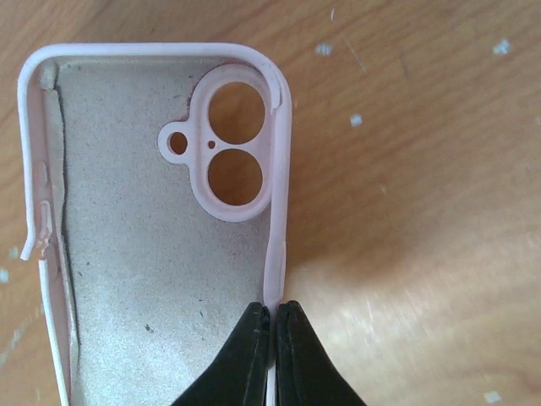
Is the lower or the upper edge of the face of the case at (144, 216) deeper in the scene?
The lower edge

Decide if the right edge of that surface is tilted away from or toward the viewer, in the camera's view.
Toward the viewer

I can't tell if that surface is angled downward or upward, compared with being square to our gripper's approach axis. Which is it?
Upward

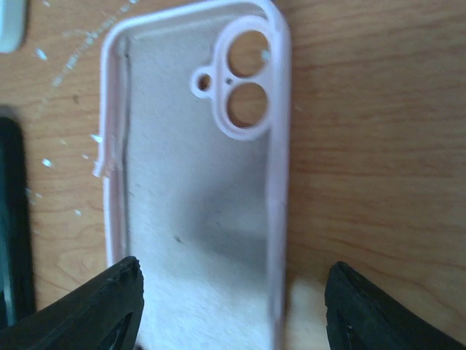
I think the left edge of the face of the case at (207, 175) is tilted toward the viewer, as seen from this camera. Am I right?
No

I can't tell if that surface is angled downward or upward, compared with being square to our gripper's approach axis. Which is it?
Upward

